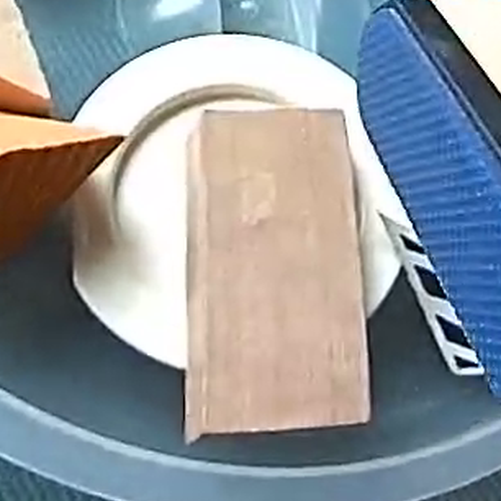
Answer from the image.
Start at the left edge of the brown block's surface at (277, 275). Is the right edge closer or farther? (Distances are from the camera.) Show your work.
Normal (right, down, forward): (0.22, -0.34, -0.91)
Result: Farther
